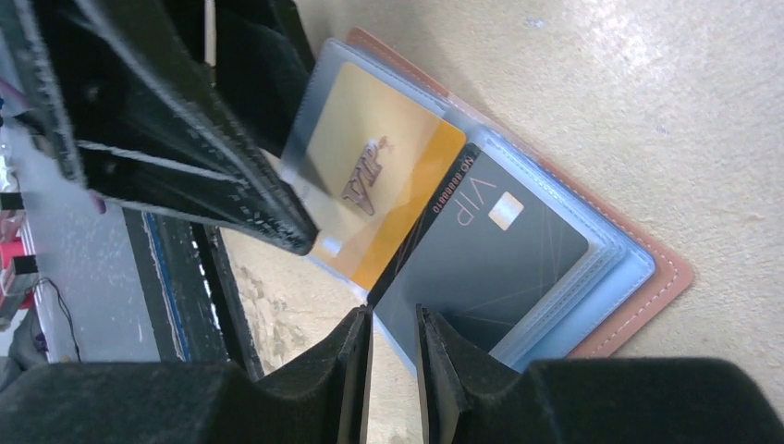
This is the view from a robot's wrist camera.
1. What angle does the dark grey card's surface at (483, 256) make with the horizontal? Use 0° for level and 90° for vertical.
1 degree
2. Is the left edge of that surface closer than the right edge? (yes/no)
no
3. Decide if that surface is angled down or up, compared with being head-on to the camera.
down
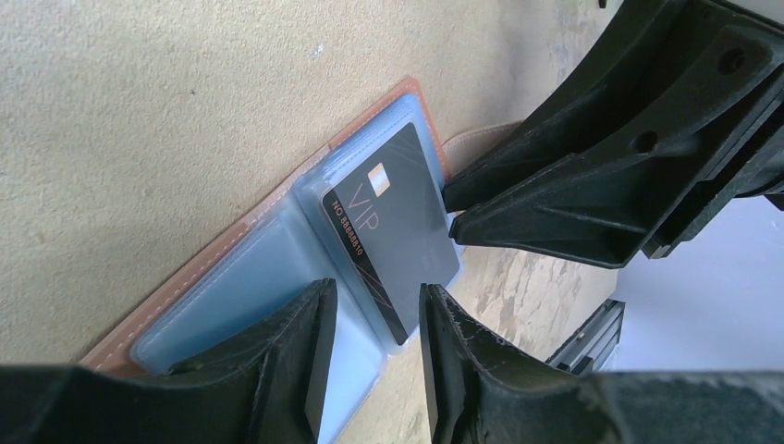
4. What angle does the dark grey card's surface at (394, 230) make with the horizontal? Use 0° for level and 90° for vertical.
2 degrees
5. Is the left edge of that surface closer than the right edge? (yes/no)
yes
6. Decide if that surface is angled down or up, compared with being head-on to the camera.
down
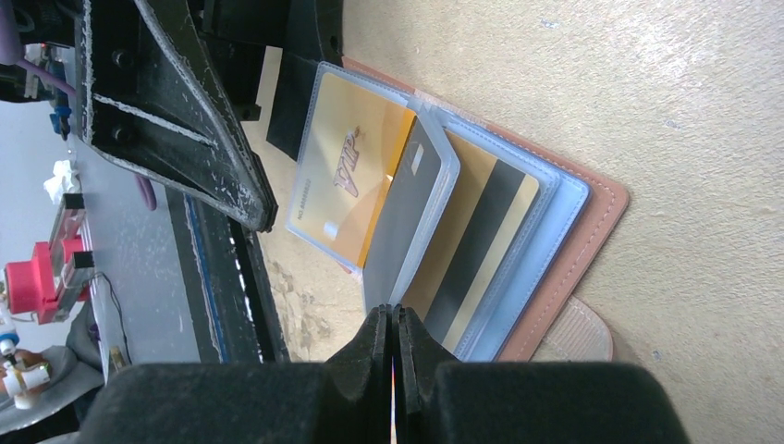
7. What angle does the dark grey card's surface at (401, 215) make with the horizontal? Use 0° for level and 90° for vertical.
29 degrees
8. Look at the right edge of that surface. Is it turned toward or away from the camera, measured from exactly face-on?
toward
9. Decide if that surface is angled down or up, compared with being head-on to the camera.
up
